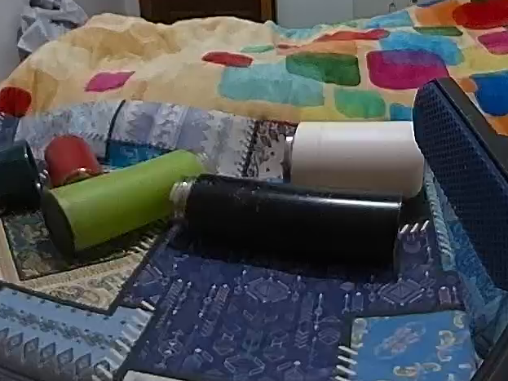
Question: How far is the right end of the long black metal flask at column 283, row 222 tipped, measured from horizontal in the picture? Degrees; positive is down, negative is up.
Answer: 10

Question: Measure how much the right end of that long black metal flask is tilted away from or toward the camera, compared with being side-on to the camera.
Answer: 11° toward the camera.

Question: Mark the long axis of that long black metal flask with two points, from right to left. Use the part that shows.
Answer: column 397, row 237 and column 169, row 197

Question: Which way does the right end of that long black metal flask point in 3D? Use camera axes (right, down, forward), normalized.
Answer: [0.95, 0.19, -0.25]

